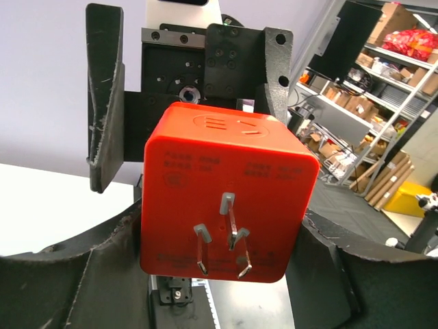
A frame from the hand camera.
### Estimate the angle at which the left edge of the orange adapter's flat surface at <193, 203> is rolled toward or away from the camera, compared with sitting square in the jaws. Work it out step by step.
Normal (right, down, forward): (0.05, 0.35, -0.94)
Line between the fingertips: (1.00, -0.01, -0.01)
Result: 3° toward

